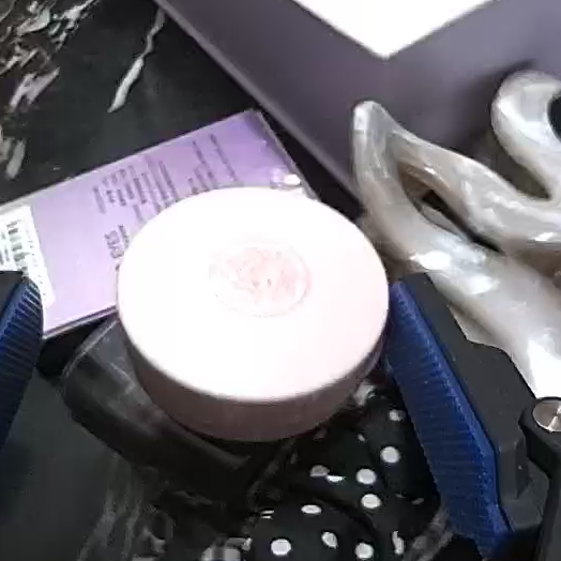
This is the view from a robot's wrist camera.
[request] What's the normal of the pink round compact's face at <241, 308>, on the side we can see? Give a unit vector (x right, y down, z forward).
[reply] x=0.03, y=-0.58, z=-0.82
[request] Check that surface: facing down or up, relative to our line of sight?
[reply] Up.
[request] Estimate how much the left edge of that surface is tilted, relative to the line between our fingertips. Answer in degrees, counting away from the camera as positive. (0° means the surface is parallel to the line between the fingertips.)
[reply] 2
